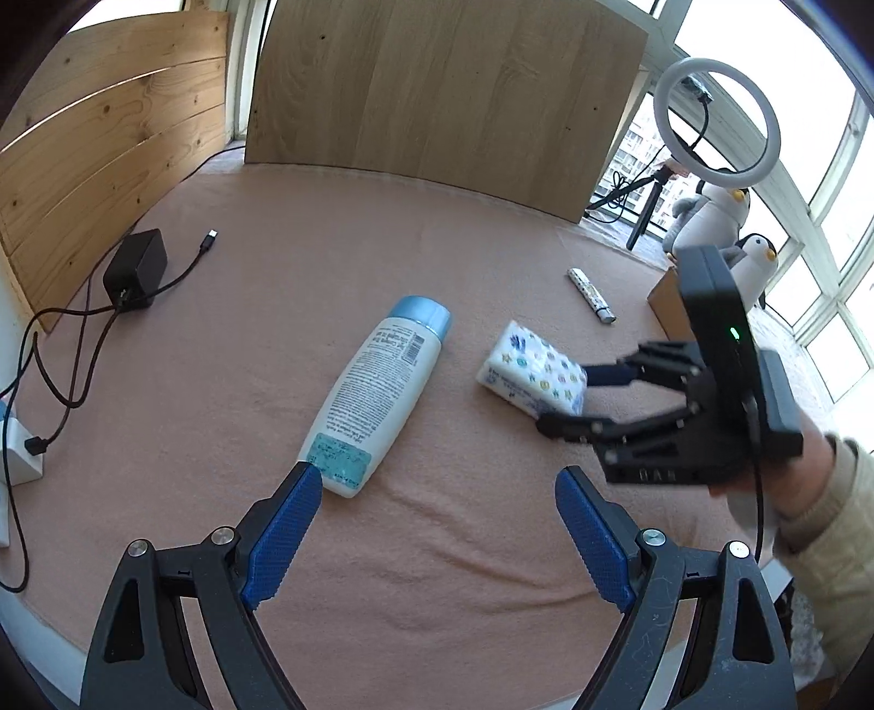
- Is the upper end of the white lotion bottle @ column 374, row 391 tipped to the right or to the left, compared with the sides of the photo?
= to the right
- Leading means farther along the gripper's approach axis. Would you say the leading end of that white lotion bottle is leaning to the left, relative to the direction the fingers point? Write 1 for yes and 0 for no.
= 0
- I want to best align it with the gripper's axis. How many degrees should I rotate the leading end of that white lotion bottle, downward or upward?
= turn it 38° downward
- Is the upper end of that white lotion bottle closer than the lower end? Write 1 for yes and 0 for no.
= 0
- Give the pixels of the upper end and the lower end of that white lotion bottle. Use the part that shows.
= column 427, row 296 and column 324, row 487
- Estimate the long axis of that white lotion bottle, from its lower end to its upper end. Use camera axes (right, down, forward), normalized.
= (0.33, -0.72, 0.61)
